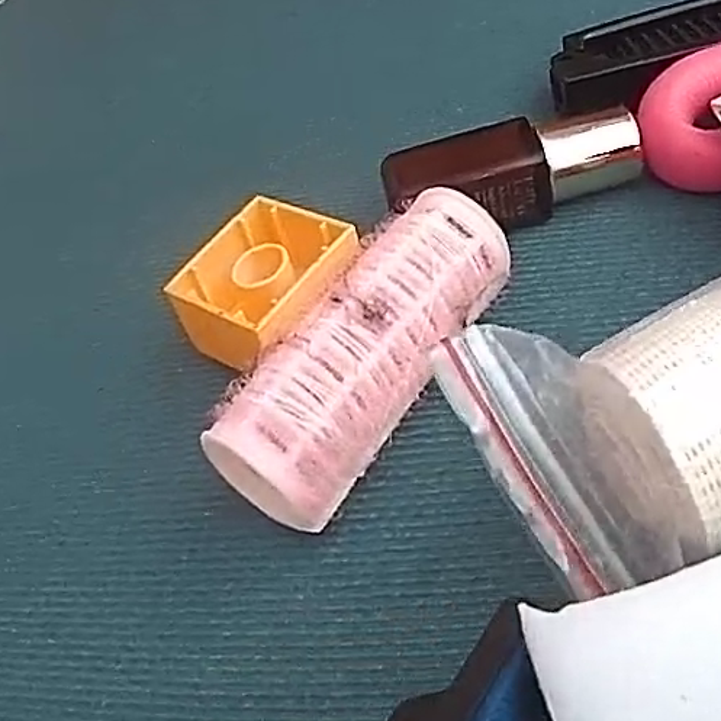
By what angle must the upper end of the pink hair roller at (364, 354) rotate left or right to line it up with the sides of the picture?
turn it left by 38 degrees
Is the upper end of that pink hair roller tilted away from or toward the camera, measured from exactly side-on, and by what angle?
away by 26 degrees
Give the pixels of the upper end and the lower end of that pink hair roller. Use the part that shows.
(482, 209) and (254, 505)
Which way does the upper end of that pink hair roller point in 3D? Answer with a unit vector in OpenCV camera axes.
x=0.57, y=-0.71, z=0.42
